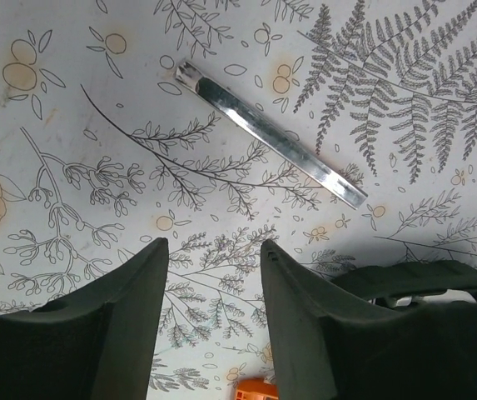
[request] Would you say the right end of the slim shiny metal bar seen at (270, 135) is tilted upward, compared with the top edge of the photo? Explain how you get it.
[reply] Ends: right (362, 203); left (177, 67)
Result: no
